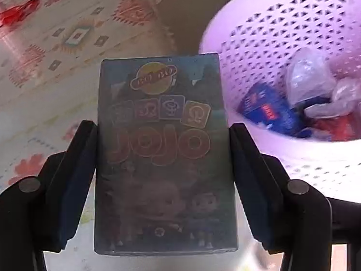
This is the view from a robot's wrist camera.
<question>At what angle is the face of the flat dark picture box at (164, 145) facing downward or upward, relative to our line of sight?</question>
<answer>up by 21°</answer>
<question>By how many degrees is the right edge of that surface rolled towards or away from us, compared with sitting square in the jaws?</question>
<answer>towards by 6°</answer>
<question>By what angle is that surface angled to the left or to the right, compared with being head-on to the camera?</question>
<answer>left by 5°</answer>
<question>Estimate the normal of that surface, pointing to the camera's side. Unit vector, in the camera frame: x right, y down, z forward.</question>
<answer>x=-0.04, y=-0.38, z=-0.92</answer>
